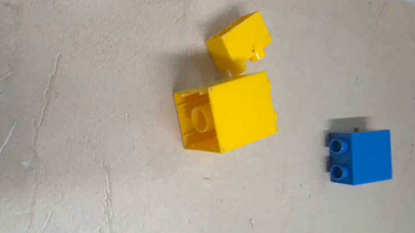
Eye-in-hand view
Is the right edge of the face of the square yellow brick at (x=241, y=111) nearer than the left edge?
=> No.
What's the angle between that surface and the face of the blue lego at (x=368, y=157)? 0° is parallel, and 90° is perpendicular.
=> 1 degree.
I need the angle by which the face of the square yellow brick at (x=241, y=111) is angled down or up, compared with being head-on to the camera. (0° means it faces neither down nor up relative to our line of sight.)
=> 2 degrees up.
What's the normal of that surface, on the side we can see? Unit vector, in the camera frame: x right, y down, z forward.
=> x=0.61, y=-0.02, z=-0.79
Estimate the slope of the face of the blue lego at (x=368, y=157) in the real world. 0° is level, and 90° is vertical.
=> 0 degrees.
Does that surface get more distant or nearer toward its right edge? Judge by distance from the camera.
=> More distant.
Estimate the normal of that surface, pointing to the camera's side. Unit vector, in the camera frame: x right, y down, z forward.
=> x=0.61, y=-0.01, z=-0.79
